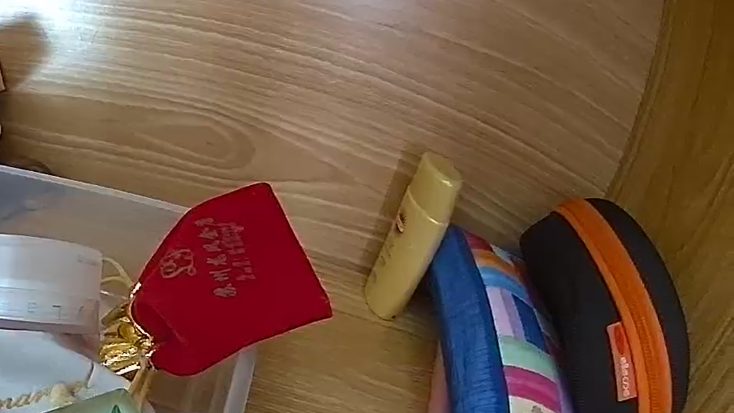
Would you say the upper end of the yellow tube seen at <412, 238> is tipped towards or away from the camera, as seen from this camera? Towards the camera
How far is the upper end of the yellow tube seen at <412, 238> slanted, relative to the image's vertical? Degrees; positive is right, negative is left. 25
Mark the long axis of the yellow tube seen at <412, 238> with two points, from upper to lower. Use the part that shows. <446, 160> and <374, 315>
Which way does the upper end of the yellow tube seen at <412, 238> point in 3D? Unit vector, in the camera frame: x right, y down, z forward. x=0.35, y=-0.83, z=-0.44
